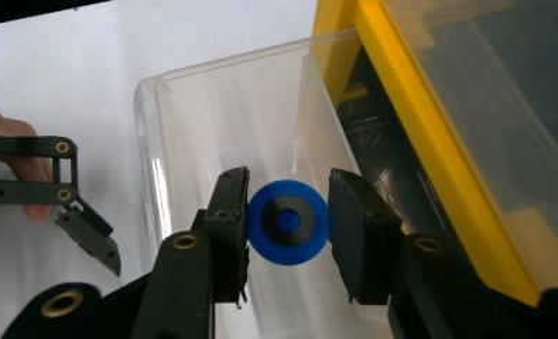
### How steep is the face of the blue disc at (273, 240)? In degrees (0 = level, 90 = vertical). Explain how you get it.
Normal (right, down, forward): [0.08, -0.25, -0.96]
Up: [0.06, -0.37, -0.93]
Result: 7 degrees

